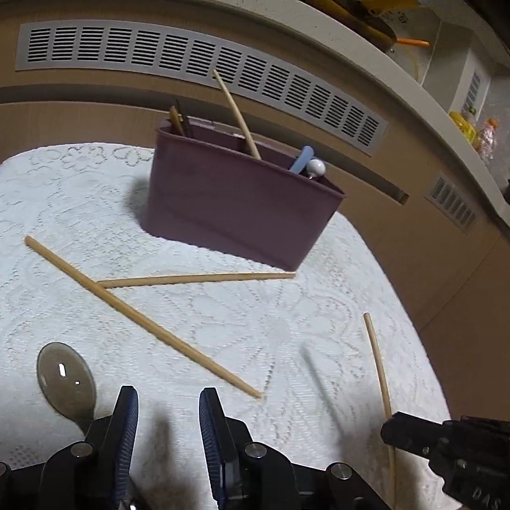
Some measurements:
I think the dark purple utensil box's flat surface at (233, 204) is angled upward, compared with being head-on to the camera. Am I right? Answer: no
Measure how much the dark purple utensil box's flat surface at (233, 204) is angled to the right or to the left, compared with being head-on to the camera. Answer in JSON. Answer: {"direction": "right", "degrees": 6}
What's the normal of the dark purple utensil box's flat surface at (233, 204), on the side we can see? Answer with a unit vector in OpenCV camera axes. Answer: x=0.14, y=0.60, z=-0.79
